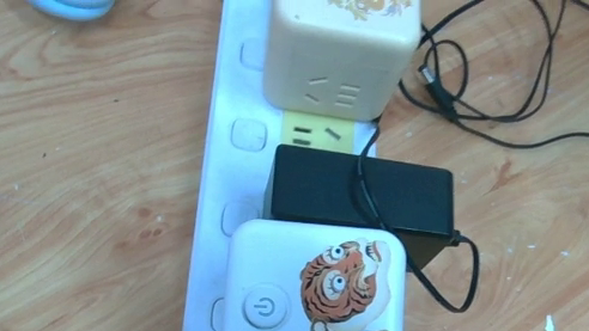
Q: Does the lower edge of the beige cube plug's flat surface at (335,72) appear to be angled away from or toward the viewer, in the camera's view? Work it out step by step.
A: Normal (right, down, forward): [-0.05, 0.87, -0.48]
Result: Away from the viewer
